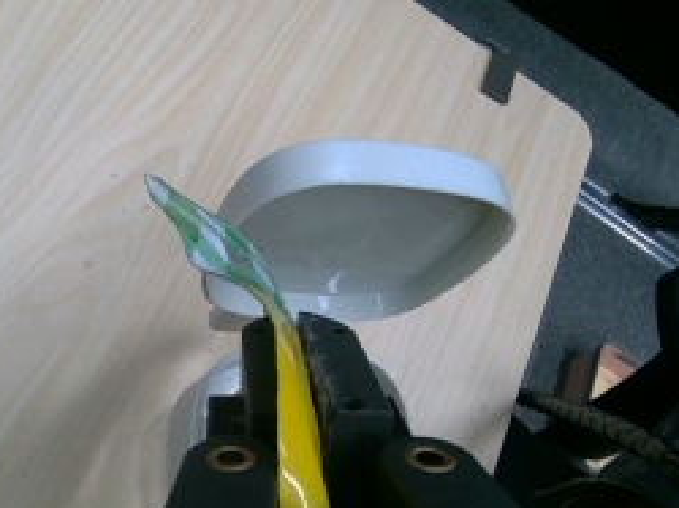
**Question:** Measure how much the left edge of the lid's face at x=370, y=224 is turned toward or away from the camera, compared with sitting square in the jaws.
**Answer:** 2° toward the camera

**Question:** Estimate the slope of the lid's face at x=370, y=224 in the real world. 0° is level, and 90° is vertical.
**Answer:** 87°

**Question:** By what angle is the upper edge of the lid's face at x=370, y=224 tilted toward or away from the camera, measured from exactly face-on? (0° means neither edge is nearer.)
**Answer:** 61° toward the camera

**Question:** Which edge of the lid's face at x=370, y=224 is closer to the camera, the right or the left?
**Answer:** The left edge

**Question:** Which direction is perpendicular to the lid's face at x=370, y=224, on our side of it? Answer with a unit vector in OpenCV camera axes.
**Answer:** x=0.11, y=0.89, z=-0.45

